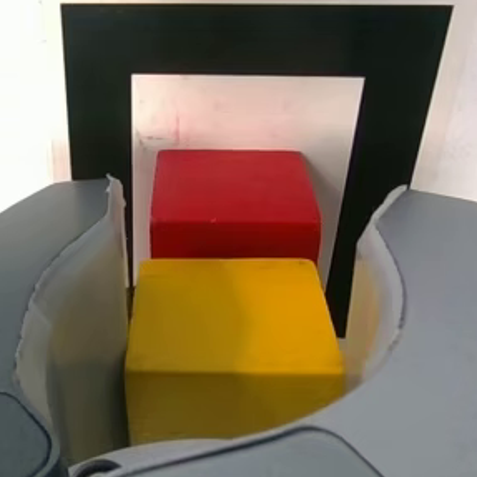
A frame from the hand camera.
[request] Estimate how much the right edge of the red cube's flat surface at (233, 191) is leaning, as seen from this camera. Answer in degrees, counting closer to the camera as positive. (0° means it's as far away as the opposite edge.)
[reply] -5
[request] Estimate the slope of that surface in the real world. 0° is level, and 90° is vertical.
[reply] 89°.
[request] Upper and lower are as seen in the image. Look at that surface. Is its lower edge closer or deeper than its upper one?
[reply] Closer.
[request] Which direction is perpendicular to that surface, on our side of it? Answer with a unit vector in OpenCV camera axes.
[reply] x=0.05, y=-0.84, z=-0.53
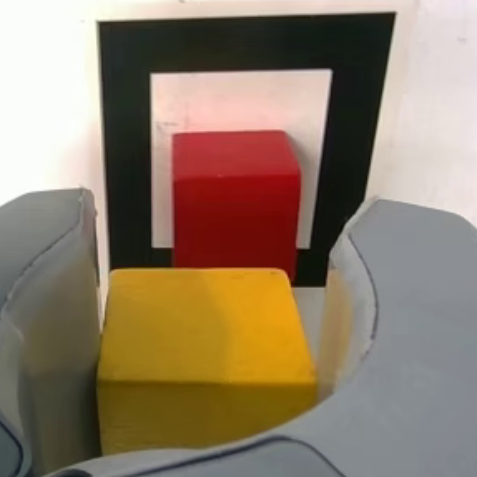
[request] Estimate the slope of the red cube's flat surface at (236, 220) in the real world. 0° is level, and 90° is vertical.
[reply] 2°.
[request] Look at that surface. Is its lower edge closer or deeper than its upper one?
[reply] Deeper.
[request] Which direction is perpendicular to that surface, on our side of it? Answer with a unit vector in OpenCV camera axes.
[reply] x=0.07, y=0.46, z=-0.88
